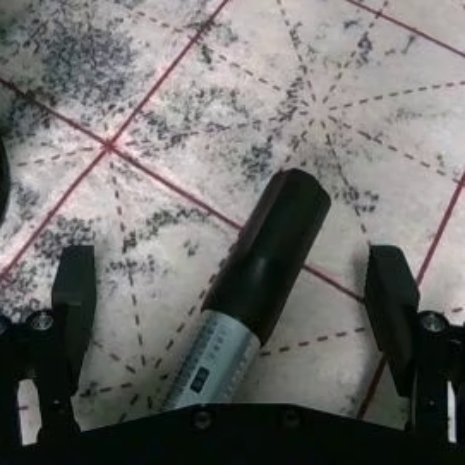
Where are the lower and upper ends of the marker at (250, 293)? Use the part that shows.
(187, 424) and (308, 174)
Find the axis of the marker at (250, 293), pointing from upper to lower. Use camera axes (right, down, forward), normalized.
x=-0.45, y=0.83, z=-0.33
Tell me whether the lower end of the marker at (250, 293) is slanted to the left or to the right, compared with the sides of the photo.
to the left
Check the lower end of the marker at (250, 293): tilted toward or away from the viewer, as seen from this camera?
toward the viewer
